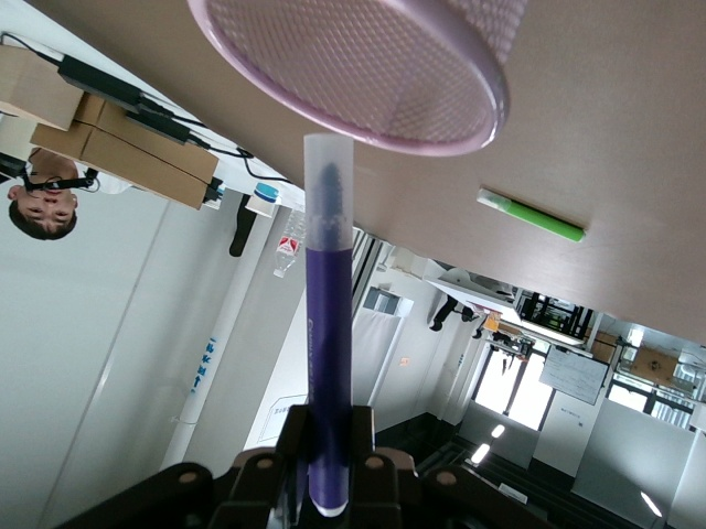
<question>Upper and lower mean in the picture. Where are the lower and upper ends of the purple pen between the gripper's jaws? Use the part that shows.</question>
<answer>(x=329, y=516) and (x=330, y=134)</answer>
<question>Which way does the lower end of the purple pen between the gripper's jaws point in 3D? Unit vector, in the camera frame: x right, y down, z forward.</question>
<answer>[-0.01, 0.99, 0.17]</answer>
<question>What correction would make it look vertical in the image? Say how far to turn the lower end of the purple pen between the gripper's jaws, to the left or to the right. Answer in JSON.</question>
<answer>{"turn": "none", "degrees": 0}</answer>
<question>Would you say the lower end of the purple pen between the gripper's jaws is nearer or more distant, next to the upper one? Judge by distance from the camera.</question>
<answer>more distant</answer>
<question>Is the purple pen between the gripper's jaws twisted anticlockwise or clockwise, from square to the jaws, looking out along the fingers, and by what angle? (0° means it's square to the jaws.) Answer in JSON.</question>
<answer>{"direction": "clockwise", "degrees": 2}</answer>
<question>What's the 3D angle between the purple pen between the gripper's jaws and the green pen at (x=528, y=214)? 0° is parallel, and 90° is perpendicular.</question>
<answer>68 degrees</answer>
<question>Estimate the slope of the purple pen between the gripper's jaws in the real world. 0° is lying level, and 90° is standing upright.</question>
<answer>67 degrees</answer>
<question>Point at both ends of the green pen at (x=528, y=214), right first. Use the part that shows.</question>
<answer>(x=583, y=238) and (x=478, y=193)</answer>
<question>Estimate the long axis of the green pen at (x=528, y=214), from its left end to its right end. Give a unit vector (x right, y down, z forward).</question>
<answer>[0.92, 0.38, 0.01]</answer>
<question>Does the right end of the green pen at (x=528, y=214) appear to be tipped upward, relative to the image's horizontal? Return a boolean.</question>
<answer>false</answer>
